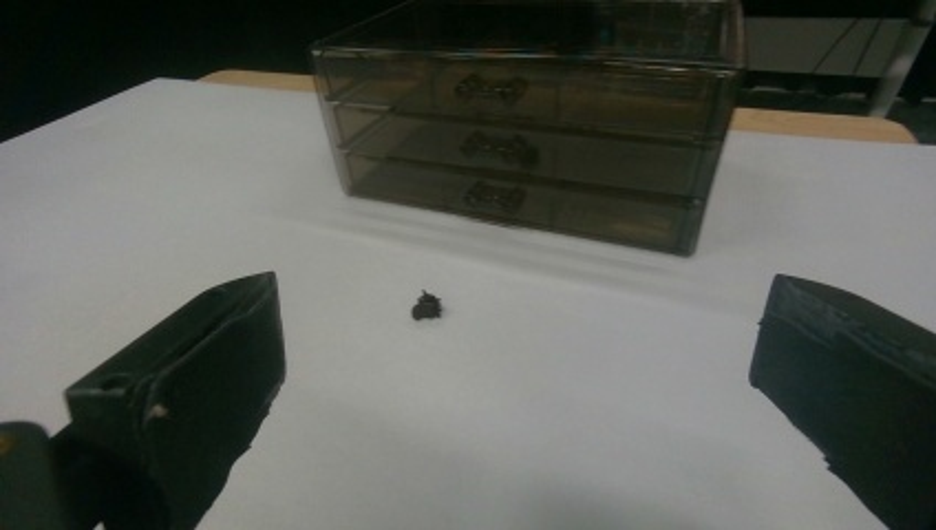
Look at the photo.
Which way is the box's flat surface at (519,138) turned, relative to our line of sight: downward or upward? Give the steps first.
Normal (right, down, forward): x=-0.39, y=0.58, z=-0.71
Result: down
